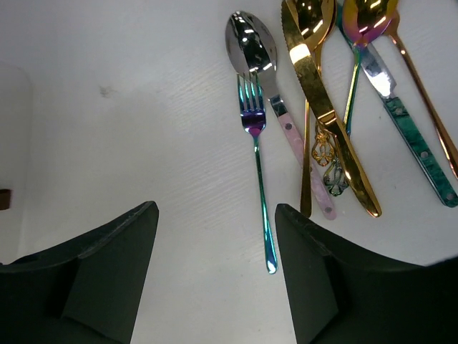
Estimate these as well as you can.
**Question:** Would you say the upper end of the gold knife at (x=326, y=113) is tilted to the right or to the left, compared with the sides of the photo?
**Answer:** Left

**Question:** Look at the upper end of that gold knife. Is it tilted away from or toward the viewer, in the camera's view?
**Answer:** Toward

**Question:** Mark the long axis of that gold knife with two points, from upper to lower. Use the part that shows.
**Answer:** (x=275, y=5) and (x=375, y=217)

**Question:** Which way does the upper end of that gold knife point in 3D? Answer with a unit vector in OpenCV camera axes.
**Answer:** [-0.49, -0.85, -0.19]

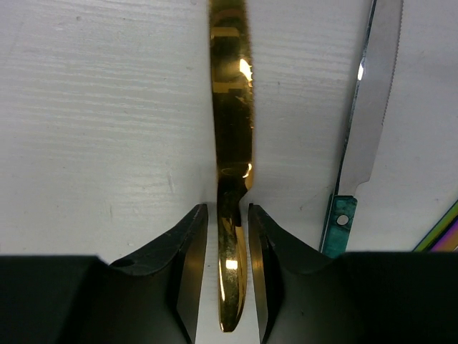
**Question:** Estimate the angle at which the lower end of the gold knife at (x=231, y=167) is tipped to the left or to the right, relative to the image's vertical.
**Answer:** 0 degrees

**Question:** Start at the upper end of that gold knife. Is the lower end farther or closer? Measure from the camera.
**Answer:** Farther

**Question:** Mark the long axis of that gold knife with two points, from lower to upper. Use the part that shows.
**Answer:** (x=230, y=332) and (x=232, y=0)

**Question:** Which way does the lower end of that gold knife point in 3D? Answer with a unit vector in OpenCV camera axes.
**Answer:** [0.00, 0.94, 0.35]

